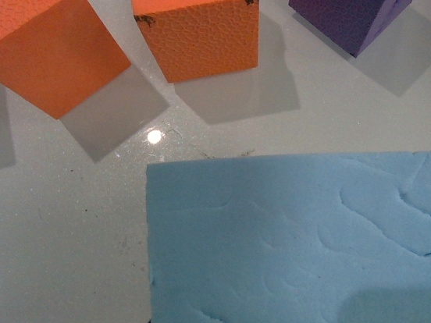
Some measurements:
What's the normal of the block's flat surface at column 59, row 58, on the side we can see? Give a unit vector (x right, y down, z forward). x=0.63, y=0.73, z=-0.27
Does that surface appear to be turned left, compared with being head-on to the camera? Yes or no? no
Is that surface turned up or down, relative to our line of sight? down
